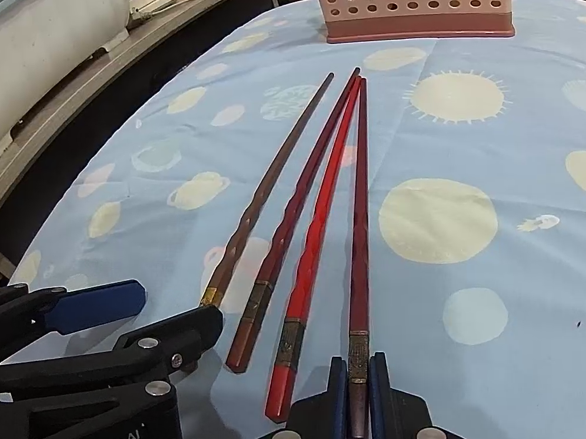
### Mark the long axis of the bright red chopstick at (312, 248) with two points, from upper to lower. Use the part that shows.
(358, 77) and (274, 421)

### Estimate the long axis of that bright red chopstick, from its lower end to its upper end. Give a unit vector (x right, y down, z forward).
[0.23, -0.74, 0.63]

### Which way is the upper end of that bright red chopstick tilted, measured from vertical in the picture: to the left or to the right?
Right

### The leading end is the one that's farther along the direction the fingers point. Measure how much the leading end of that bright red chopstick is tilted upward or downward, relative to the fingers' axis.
Up by 43°

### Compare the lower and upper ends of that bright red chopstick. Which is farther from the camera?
Upper

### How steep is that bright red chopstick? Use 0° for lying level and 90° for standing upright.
1°

